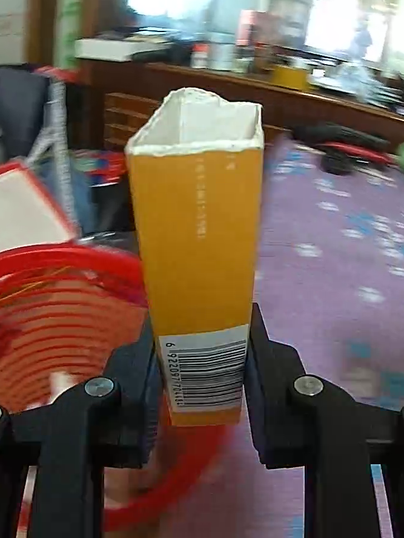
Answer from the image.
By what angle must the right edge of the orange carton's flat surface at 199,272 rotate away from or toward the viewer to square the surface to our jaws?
Turn it 5 deg toward the viewer
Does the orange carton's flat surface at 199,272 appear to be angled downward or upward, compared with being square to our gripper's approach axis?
Downward
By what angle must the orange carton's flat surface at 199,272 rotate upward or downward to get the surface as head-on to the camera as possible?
Turn it 40 deg upward
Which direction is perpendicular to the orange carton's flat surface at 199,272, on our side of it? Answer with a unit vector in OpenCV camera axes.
(0.09, 0.64, -0.76)
